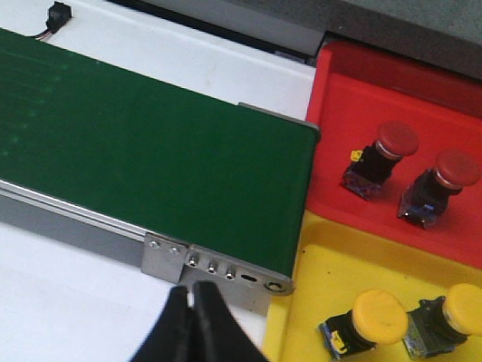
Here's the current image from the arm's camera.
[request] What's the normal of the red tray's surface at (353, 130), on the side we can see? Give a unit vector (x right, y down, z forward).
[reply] x=0.22, y=-0.56, z=-0.80
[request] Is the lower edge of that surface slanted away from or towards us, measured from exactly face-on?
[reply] towards us
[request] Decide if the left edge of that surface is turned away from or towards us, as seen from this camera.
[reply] towards us
